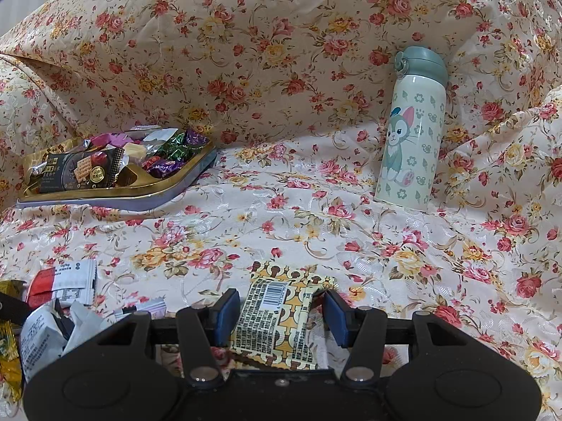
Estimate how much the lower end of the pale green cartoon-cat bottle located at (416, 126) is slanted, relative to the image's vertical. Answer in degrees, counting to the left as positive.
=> 9
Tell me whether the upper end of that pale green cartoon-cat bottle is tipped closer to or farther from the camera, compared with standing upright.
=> farther from the camera
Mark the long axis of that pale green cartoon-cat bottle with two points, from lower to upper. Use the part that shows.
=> (400, 206) and (424, 47)
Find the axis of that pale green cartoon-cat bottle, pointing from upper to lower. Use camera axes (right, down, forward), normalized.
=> (-0.17, 0.96, 0.20)
